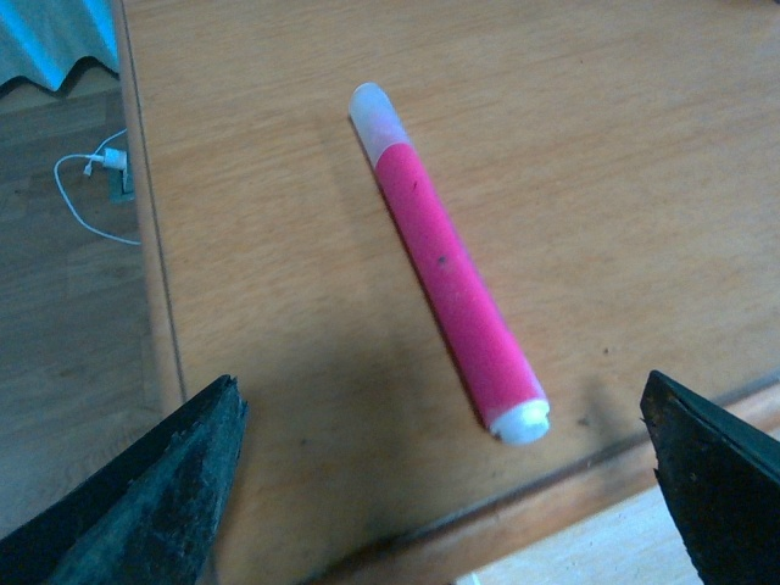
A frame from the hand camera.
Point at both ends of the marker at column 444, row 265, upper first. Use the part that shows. column 358, row 87 and column 528, row 442
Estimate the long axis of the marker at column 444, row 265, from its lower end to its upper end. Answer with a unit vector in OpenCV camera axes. x=-0.30, y=-0.78, z=0.55
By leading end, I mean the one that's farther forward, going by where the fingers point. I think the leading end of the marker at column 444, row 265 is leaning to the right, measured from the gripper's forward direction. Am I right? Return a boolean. false
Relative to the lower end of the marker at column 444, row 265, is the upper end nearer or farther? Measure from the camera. farther
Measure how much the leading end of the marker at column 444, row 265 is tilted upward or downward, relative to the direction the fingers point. 25 degrees upward
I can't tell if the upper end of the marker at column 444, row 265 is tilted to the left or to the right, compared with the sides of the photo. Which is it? to the left
